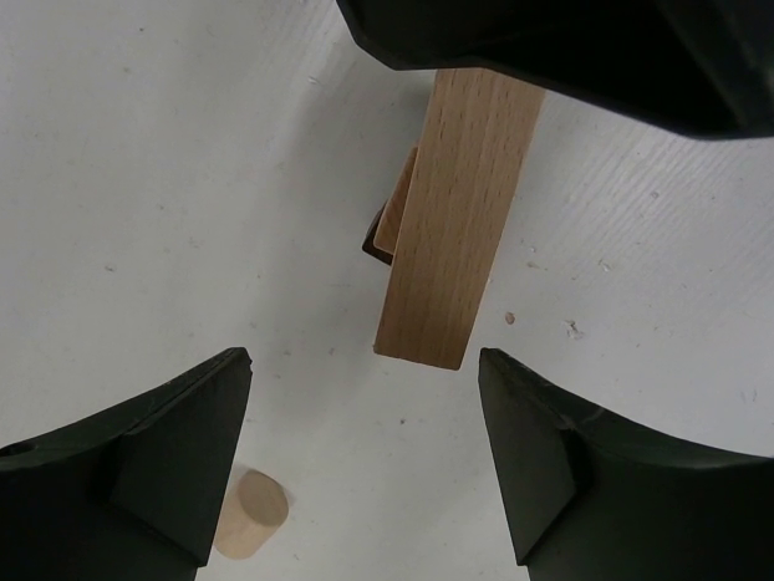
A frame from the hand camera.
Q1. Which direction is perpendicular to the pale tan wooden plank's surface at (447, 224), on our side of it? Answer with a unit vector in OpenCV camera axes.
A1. x=-0.07, y=0.36, z=-0.93

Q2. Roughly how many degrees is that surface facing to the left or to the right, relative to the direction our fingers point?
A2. 6° to the left.

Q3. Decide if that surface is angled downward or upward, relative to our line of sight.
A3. Downward.

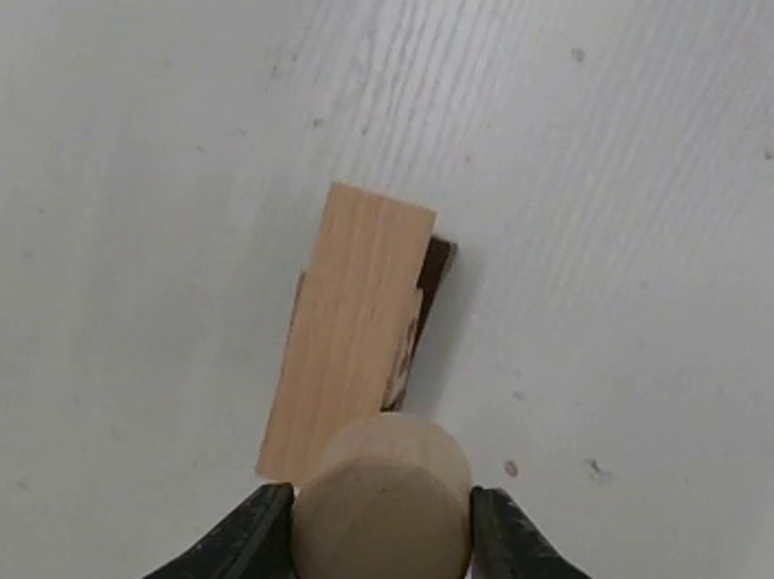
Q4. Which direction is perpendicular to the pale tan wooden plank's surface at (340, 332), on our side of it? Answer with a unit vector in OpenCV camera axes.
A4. x=-0.14, y=0.05, z=-0.99

